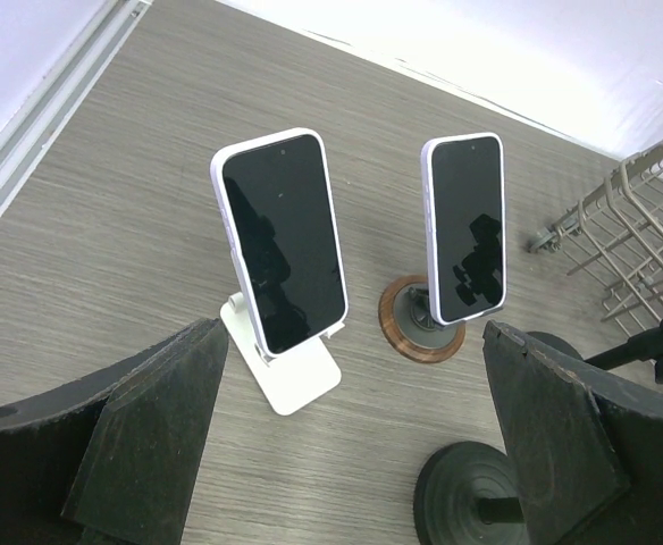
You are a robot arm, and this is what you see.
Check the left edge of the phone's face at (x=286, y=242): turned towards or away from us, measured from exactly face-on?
towards us
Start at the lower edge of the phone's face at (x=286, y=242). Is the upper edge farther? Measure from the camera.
no
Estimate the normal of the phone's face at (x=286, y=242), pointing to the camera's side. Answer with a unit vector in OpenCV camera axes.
(0.58, 0.32, -0.75)
